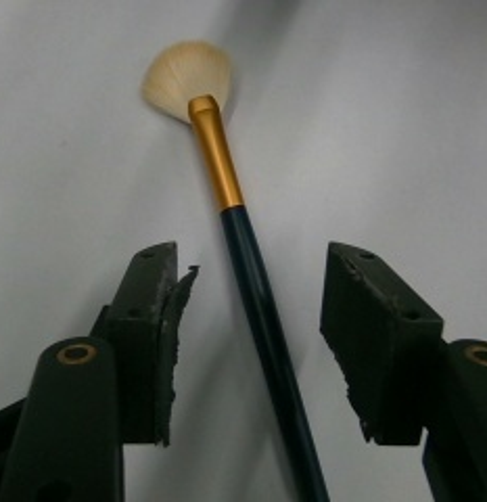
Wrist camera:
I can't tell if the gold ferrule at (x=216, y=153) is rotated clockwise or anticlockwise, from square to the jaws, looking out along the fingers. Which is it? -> anticlockwise
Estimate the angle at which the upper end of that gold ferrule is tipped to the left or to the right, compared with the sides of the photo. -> 16 degrees left
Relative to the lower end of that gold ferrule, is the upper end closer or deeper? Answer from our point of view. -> deeper
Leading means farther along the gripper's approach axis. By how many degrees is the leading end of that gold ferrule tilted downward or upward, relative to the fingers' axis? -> 57 degrees up
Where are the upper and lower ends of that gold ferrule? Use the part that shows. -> (x=199, y=97) and (x=231, y=207)
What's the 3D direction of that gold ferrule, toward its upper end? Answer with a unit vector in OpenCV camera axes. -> x=-0.27, y=-0.93, z=0.24
